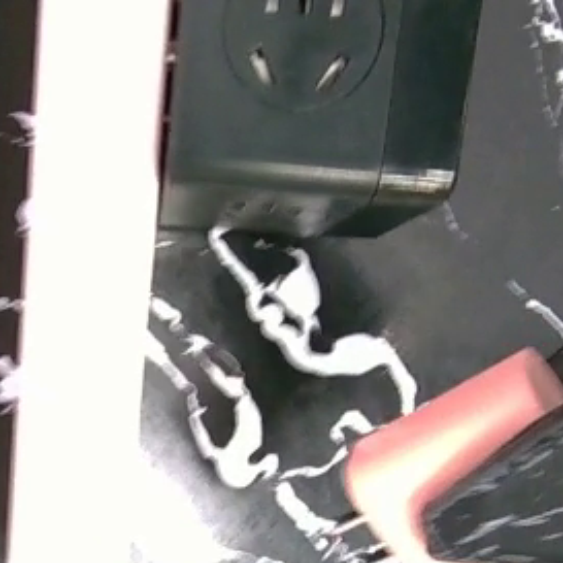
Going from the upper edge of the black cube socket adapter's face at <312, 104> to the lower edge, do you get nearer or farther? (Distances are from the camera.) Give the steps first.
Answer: Normal (right, down, forward): (0.18, -0.12, -0.98)
Result: nearer
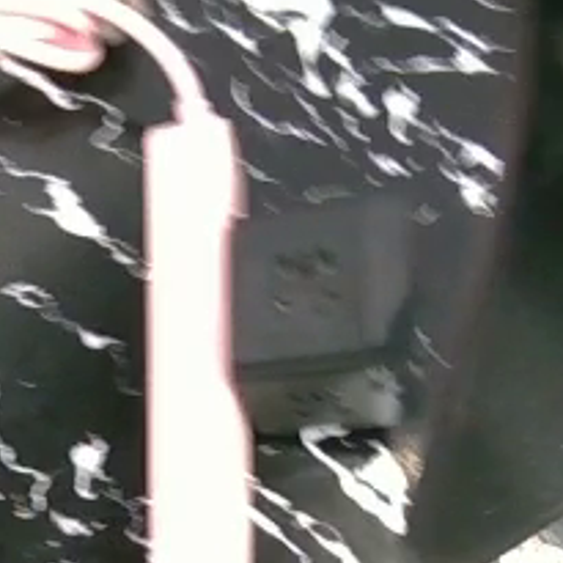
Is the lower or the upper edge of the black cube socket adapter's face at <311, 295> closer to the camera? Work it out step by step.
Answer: Normal (right, down, forward): (-0.15, -0.48, -0.86)
Result: the lower edge
